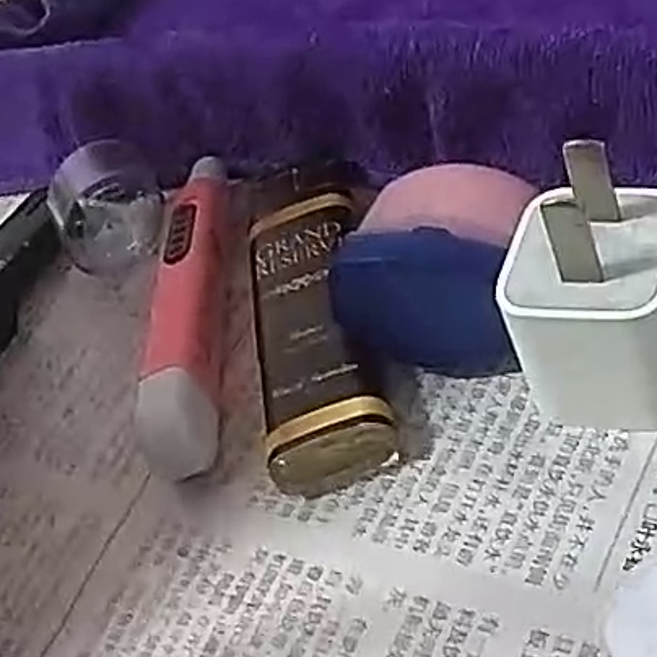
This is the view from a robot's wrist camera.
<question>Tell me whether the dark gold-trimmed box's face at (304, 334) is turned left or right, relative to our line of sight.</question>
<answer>Left.</answer>
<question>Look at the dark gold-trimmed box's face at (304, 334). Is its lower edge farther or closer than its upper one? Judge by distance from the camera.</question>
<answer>Closer.</answer>
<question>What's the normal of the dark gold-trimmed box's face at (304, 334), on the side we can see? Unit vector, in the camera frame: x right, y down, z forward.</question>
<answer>(-0.39, -0.63, -0.67)</answer>
